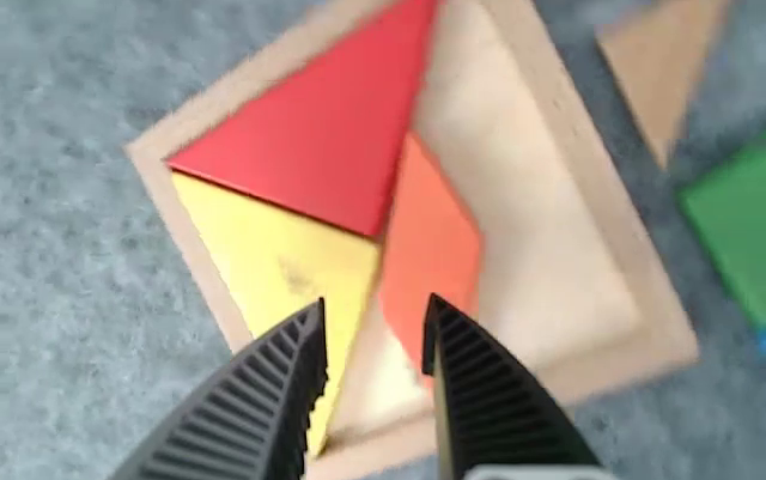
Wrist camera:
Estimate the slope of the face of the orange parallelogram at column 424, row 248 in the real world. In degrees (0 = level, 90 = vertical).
1 deg
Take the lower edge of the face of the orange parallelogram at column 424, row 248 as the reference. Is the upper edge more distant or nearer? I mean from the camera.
Nearer
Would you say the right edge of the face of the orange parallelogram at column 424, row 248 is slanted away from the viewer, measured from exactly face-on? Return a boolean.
False
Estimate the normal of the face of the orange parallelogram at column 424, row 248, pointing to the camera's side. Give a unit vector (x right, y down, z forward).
x=-0.23, y=0.13, z=-0.96
